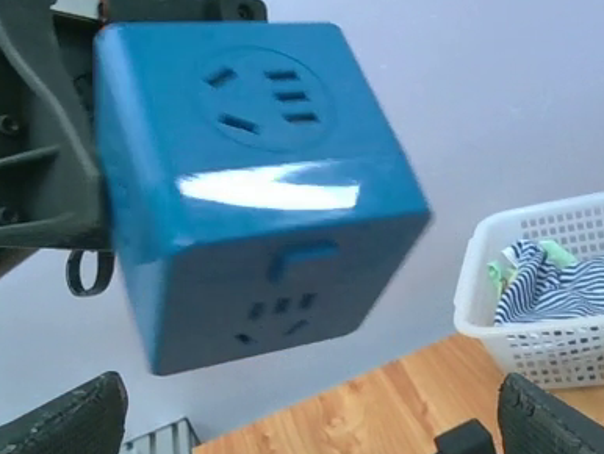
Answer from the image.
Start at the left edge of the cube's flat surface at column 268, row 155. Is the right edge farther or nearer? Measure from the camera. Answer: farther
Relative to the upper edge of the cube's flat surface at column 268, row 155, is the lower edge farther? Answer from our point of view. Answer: no
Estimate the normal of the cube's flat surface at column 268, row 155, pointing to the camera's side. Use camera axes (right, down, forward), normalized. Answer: [0.25, -0.53, -0.81]
